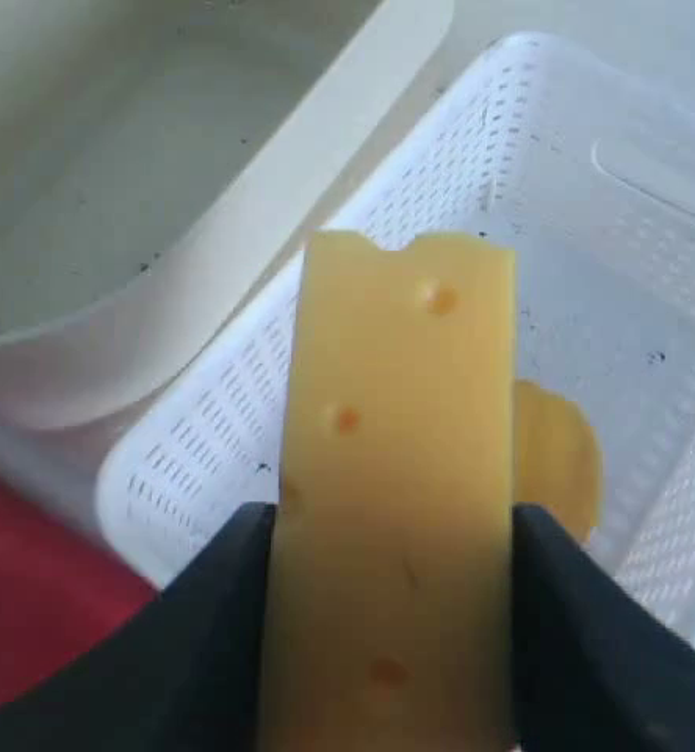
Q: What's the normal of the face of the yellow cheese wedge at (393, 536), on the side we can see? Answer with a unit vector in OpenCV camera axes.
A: [-0.06, -0.30, -0.95]
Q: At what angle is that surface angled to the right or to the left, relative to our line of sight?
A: 0°
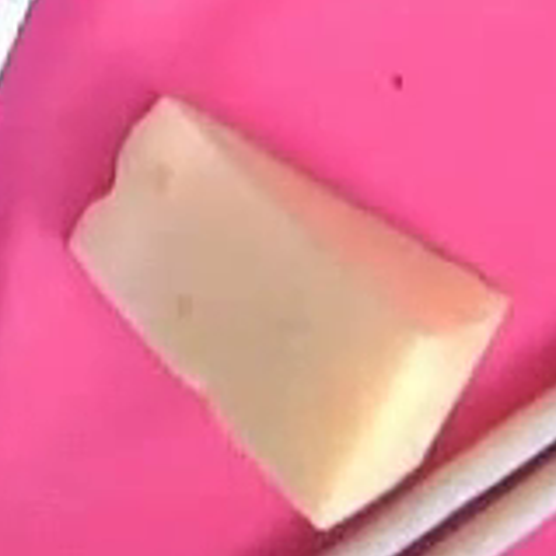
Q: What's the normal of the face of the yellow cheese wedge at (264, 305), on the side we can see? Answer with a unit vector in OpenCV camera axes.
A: [-0.61, -0.16, -0.78]
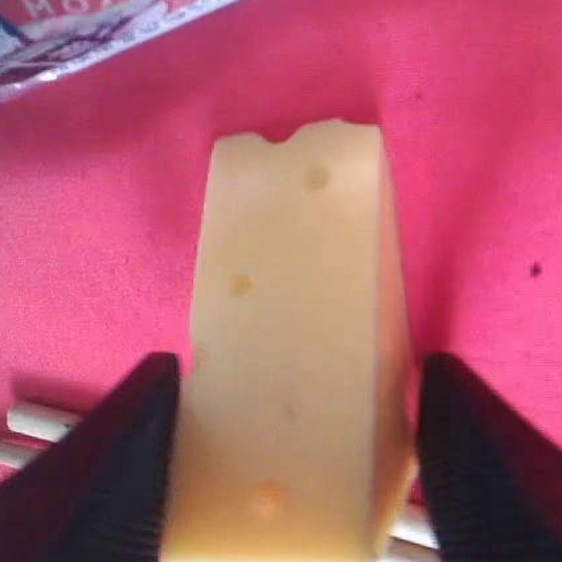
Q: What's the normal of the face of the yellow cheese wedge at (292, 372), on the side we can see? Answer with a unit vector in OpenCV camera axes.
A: [-0.34, -0.27, -0.90]
